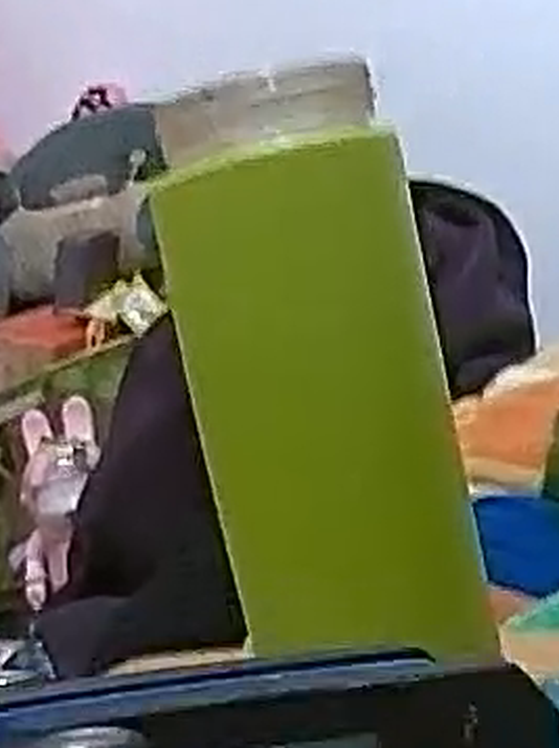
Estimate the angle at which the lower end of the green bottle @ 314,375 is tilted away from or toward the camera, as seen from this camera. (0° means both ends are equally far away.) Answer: 7 deg away
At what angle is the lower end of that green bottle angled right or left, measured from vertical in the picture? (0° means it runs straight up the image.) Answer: 11 deg right
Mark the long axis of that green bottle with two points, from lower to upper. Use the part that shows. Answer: 377,684 and 262,69
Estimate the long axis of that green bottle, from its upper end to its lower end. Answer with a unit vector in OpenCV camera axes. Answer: (0.21, 0.97, 0.10)
